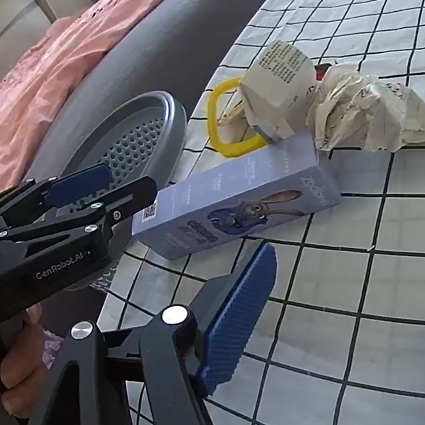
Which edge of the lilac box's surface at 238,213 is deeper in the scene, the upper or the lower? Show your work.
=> Normal (right, down, forward): (-0.06, 0.80, -0.59)
Result: the lower edge
